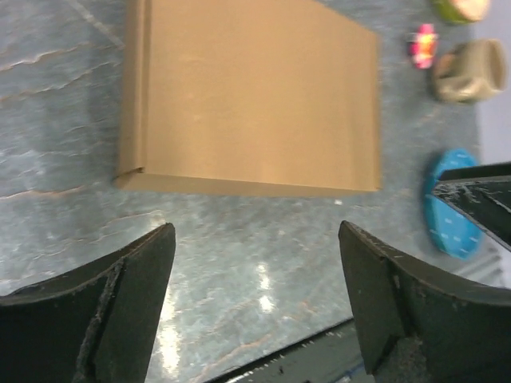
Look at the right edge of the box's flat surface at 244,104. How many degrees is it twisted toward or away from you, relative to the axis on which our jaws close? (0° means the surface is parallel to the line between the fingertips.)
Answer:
35 deg away from me.
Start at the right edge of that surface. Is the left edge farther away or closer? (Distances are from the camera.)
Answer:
Closer.
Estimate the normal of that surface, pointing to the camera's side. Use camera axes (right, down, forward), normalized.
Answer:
x=0.56, y=-0.03, z=-0.83
